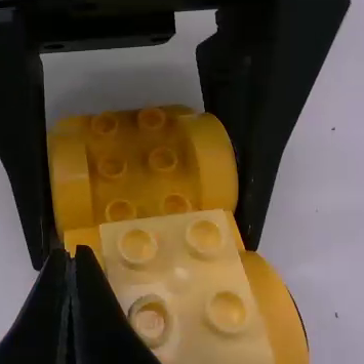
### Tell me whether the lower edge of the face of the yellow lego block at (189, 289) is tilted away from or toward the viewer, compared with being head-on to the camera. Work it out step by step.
Normal (right, down, forward): [0.22, -0.45, -0.87]
Result: toward

